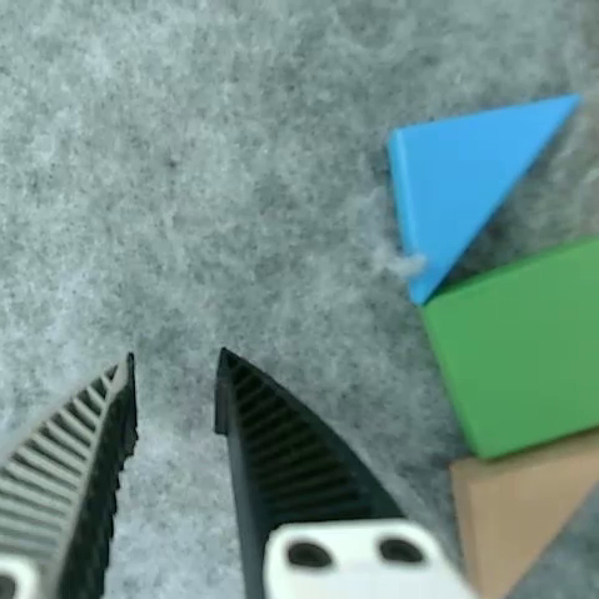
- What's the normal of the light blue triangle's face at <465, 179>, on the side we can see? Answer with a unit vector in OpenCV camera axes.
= x=0.06, y=0.12, z=-0.99
